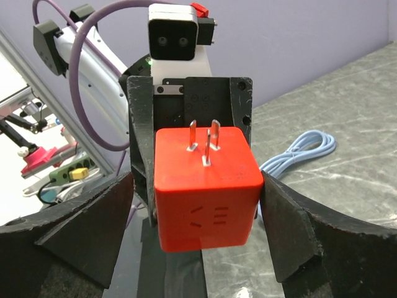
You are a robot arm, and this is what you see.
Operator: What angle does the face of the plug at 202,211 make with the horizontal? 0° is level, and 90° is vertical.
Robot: 83°
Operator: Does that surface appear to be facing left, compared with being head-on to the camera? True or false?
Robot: false
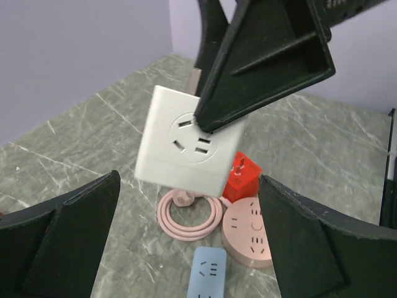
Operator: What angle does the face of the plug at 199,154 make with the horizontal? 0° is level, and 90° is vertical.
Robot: 61°
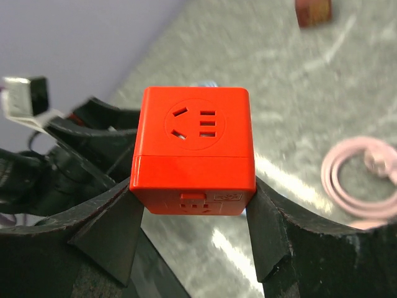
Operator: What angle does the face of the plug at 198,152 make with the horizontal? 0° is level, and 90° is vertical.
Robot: 29°
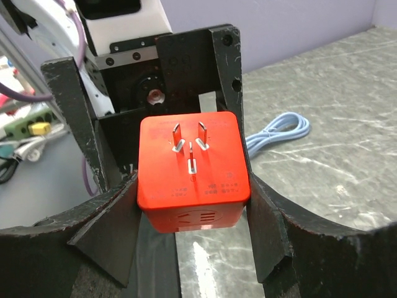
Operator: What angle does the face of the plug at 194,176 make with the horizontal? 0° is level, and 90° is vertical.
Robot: 22°
